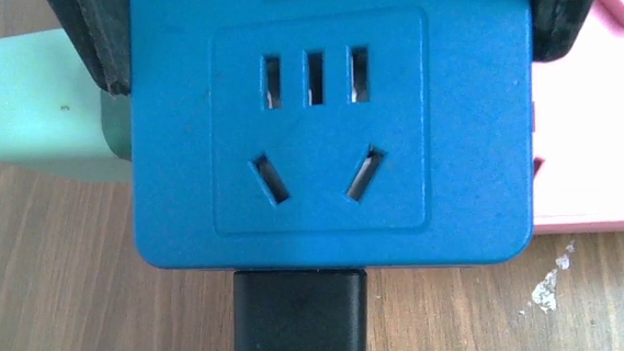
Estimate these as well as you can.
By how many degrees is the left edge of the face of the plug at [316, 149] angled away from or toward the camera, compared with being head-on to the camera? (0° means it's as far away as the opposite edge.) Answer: 8 deg away from the camera
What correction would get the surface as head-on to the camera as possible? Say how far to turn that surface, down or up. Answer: turn it 13 deg down
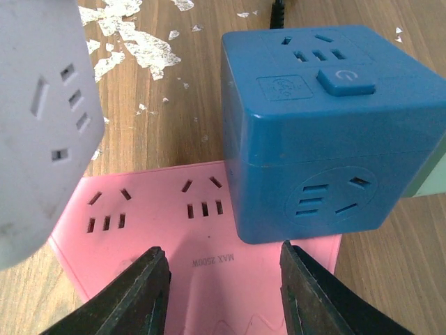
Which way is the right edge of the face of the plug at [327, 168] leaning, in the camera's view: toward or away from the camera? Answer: away from the camera
